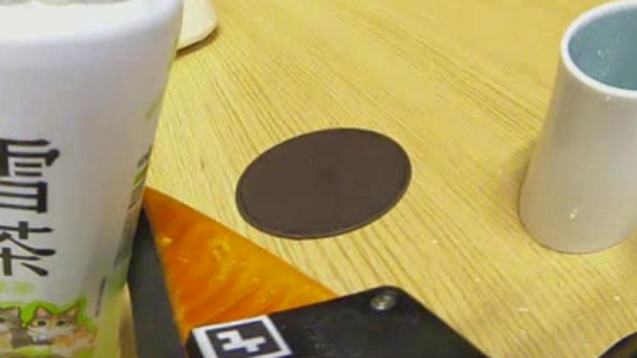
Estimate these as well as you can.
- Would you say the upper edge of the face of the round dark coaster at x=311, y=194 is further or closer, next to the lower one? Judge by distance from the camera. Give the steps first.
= Normal (right, down, forward): (-0.11, -0.67, -0.74)
Result: further
